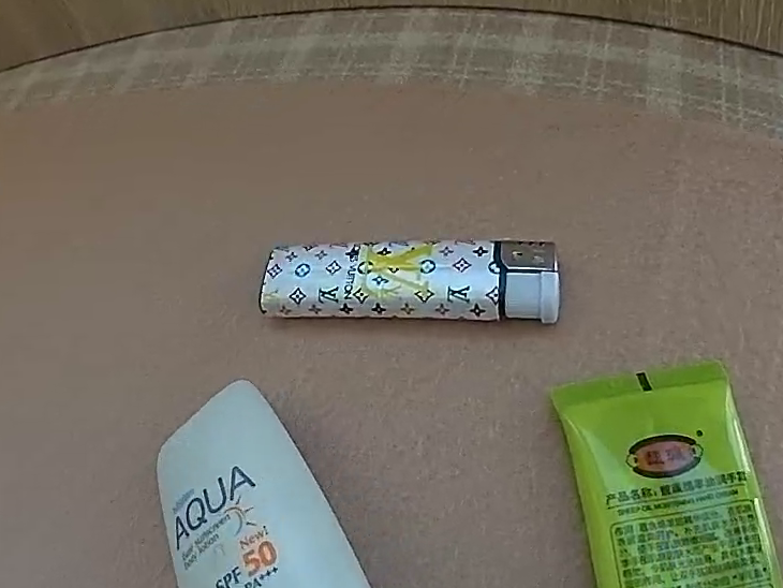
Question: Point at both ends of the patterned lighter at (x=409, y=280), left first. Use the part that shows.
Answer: (x=258, y=283) and (x=560, y=286)

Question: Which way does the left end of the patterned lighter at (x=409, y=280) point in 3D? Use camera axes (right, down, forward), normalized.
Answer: x=-0.96, y=0.00, z=0.29

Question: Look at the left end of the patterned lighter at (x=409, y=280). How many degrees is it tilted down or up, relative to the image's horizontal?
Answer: up by 1 degree

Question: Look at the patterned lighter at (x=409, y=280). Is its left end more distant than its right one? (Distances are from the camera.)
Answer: yes

